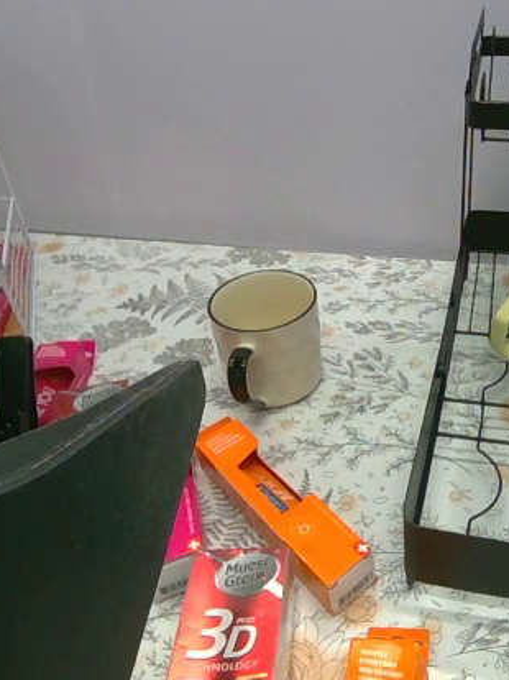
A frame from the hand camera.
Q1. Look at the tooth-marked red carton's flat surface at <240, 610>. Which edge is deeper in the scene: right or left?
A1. left

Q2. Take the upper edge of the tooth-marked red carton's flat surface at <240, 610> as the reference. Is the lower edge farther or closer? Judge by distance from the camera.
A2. closer

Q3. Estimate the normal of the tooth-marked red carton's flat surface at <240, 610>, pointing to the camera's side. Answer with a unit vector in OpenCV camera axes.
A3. (-0.15, -0.80, -0.59)

